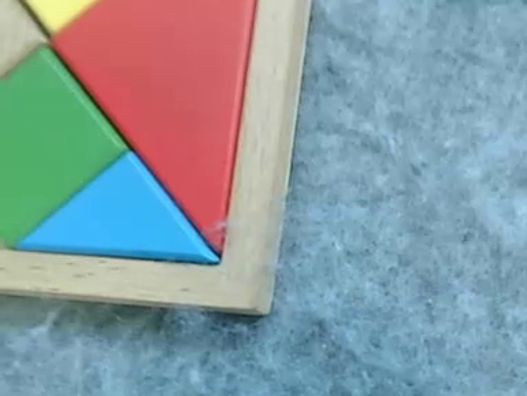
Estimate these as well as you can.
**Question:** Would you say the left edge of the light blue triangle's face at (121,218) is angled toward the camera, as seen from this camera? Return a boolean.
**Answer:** false

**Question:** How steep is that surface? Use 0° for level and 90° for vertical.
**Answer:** 2 deg

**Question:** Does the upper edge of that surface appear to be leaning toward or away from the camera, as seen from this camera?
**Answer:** away

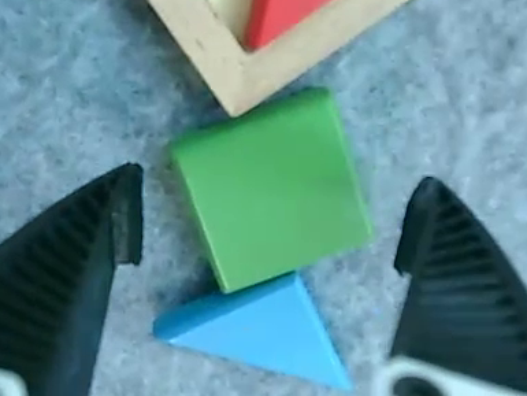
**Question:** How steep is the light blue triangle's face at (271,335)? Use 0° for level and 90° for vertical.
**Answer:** 2 deg

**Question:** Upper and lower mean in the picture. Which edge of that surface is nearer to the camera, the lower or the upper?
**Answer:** upper

